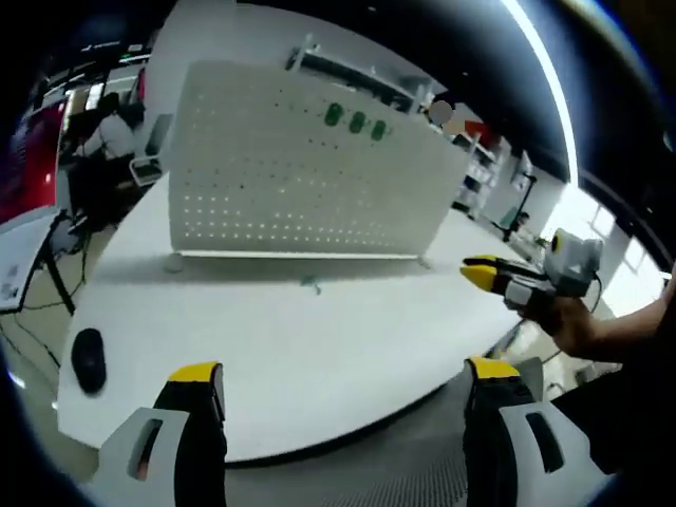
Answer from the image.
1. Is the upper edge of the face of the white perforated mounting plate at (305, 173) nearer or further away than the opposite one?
Nearer.
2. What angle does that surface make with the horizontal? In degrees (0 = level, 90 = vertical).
90 degrees.
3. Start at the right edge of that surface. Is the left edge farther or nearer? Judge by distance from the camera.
Nearer.
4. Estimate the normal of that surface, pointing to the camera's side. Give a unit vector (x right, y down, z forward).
[0.38, 0.58, -0.72]
